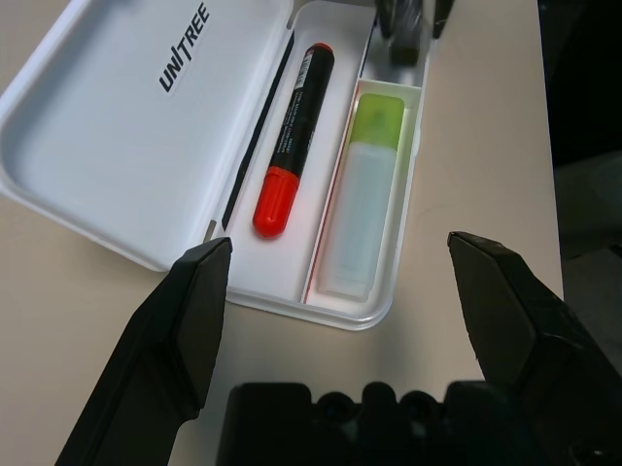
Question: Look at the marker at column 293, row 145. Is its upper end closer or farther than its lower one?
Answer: farther

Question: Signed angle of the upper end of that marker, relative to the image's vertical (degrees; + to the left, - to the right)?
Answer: -17

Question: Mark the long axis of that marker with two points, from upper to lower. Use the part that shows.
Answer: column 324, row 44 and column 266, row 237

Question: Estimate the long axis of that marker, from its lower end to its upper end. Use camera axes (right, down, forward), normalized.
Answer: (0.22, -0.88, 0.42)

